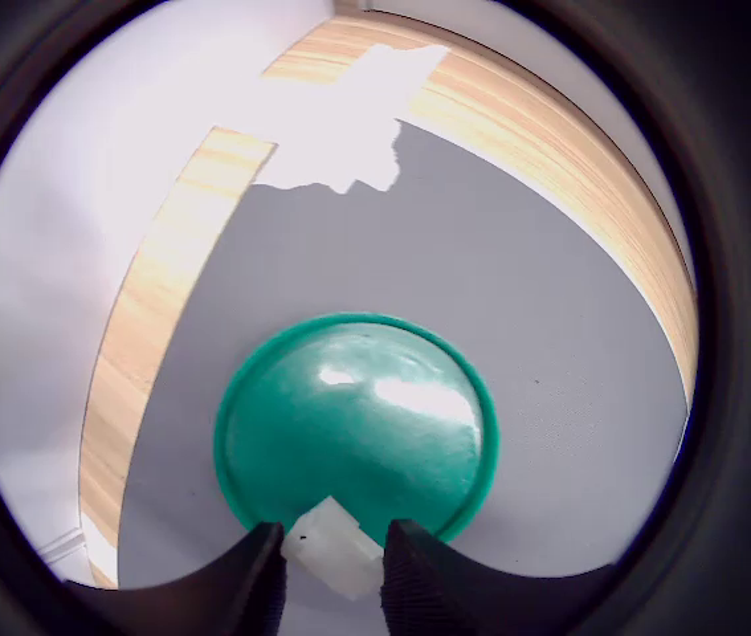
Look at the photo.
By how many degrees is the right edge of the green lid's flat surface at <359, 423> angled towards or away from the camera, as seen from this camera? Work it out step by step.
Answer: Normal (right, down, forward): [0.01, -0.08, -1.00]
Result: 2° towards
